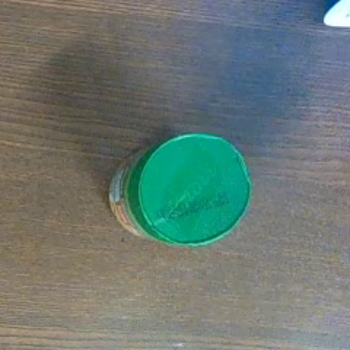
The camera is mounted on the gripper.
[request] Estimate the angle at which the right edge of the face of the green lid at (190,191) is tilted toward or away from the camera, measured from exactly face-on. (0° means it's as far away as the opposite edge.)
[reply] 20 degrees away
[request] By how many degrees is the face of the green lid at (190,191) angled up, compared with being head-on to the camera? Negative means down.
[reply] 1
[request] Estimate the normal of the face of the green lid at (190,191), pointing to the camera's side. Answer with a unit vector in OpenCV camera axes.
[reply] [0.31, -0.05, -0.95]
